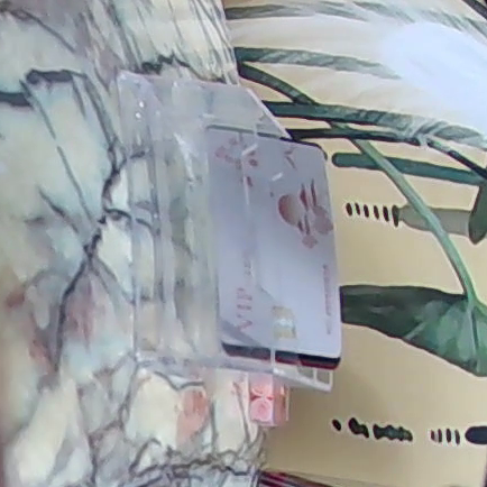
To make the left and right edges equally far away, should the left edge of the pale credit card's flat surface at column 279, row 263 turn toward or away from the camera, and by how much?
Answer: Turn it away from the camera by 19 degrees.
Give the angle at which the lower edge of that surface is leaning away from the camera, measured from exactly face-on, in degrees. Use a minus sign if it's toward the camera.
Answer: -10
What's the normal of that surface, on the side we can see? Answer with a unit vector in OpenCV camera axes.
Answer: x=0.27, y=-0.19, z=-0.94
